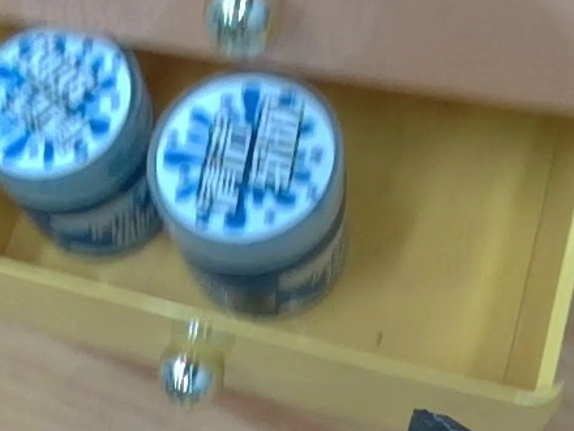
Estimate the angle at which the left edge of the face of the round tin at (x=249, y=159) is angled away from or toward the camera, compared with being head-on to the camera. away by 8 degrees
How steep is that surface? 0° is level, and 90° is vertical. 2 degrees
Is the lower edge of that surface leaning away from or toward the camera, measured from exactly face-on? toward
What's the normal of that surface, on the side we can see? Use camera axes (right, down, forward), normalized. (-0.08, -0.45, -0.89)
